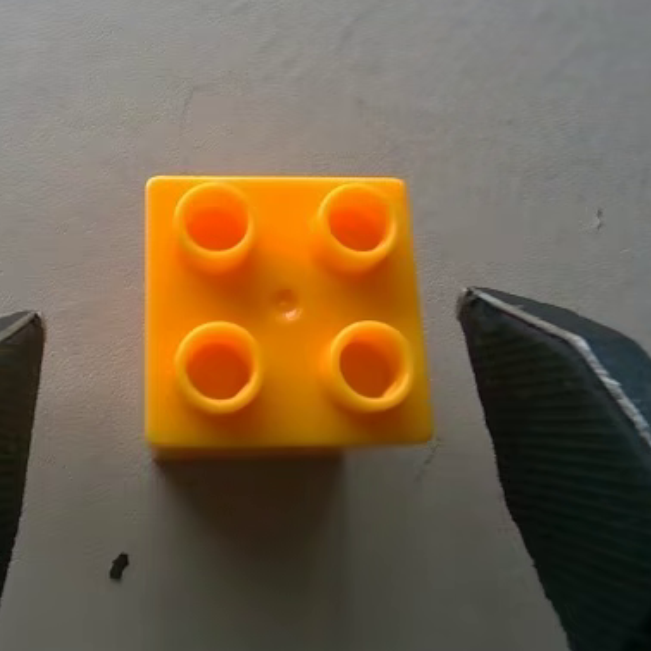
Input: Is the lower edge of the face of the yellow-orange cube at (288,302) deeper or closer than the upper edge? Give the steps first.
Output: Normal (right, down, forward): (0.24, -0.24, -0.94)
Result: closer
